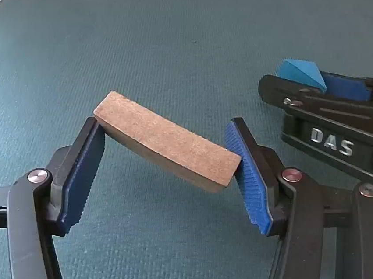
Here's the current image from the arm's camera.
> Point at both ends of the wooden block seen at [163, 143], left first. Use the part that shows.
[98, 103] and [231, 179]
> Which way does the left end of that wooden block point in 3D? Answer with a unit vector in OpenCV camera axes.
(-0.87, -0.48, 0.08)
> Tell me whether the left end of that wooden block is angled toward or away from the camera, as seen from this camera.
Away
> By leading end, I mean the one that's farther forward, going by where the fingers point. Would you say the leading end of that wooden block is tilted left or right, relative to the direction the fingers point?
Left
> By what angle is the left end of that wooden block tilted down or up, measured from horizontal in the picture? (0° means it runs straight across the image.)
Up by 30 degrees
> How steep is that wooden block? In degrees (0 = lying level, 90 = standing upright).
3 degrees
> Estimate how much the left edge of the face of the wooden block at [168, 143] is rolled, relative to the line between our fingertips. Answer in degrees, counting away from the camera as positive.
1
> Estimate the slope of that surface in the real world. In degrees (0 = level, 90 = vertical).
10 degrees
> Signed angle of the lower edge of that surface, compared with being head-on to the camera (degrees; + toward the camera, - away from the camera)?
18
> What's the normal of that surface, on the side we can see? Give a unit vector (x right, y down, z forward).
(0.06, -0.33, -0.94)
